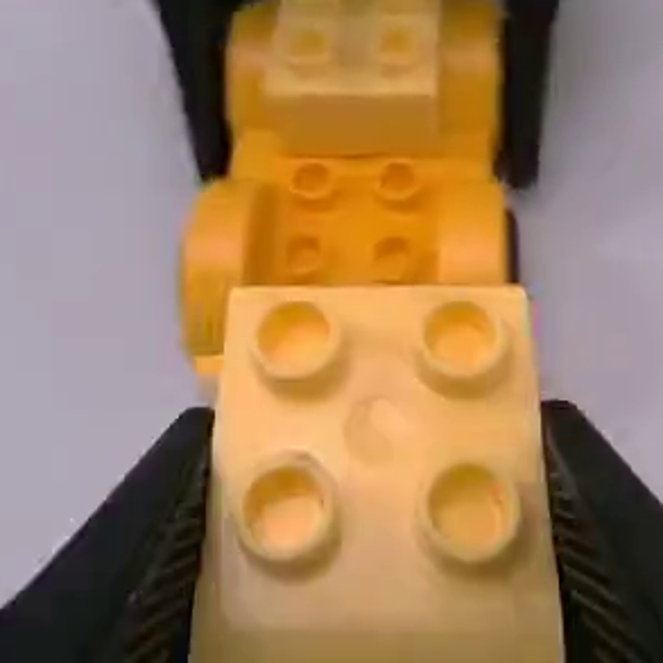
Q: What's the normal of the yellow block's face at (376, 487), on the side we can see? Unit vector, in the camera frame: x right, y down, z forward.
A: [-0.06, -0.40, -0.91]
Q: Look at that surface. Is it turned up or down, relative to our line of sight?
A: Up.
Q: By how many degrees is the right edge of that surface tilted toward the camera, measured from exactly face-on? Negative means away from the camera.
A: 1
